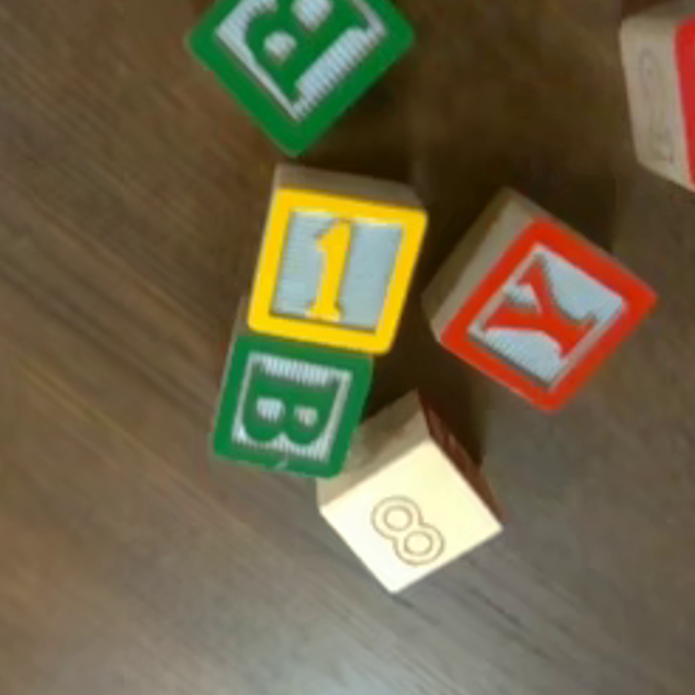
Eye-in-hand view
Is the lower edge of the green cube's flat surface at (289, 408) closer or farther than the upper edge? farther
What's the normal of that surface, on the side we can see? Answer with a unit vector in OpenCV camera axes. (0.05, 0.31, -0.95)
